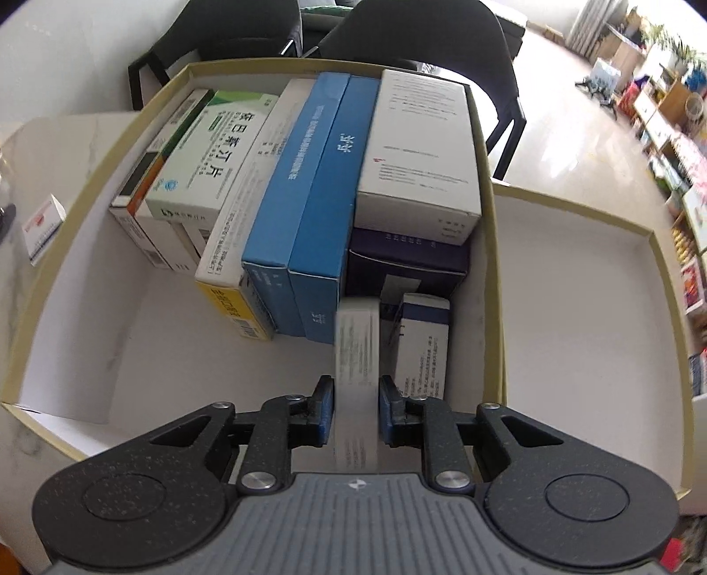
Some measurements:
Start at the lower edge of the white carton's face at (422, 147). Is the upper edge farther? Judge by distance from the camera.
Yes
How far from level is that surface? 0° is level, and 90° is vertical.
1 deg
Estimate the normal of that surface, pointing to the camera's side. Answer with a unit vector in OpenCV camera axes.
[0.05, -0.42, -0.91]
